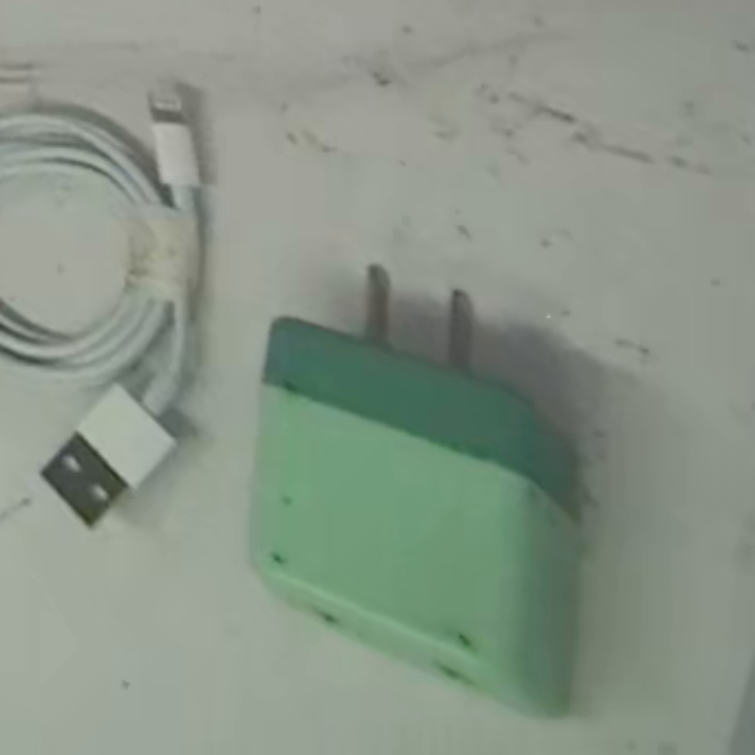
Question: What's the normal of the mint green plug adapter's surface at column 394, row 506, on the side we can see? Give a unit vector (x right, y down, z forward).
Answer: x=-0.26, y=-0.26, z=-0.93

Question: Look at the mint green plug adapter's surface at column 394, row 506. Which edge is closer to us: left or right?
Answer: the right edge

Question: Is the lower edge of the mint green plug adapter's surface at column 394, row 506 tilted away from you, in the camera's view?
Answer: no

